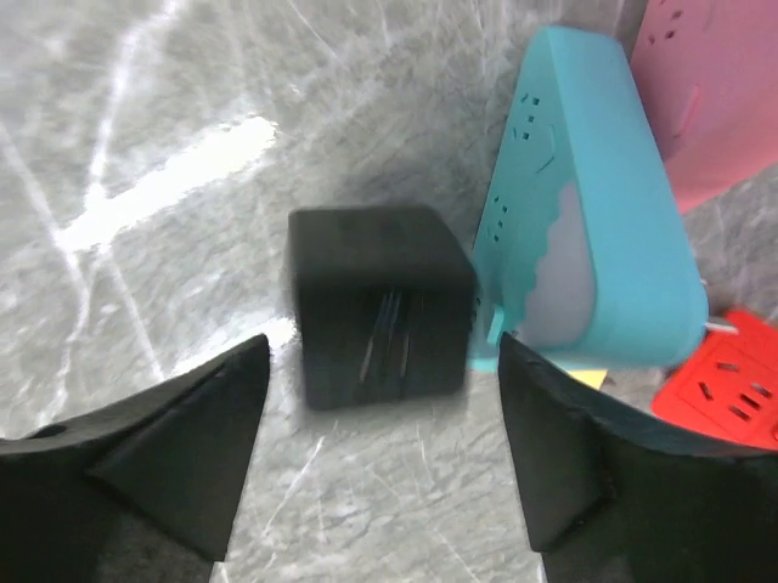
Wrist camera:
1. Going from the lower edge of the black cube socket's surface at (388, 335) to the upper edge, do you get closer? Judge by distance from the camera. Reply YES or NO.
YES
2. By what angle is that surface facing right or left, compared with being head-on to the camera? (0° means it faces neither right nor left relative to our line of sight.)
6° right
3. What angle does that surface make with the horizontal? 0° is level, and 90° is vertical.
6°
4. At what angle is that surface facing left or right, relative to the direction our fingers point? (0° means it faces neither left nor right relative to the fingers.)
8° right
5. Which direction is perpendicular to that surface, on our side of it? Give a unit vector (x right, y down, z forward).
[0.09, 0.42, -0.90]
